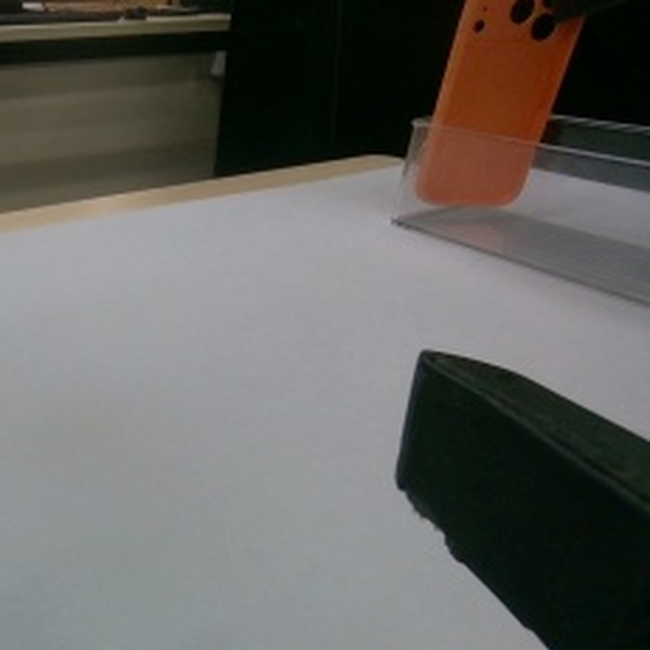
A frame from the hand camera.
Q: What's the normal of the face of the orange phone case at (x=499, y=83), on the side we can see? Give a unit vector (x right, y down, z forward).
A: x=0.16, y=0.33, z=-0.93
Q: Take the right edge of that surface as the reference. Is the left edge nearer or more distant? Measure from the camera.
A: nearer
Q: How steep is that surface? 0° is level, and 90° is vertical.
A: 80 degrees
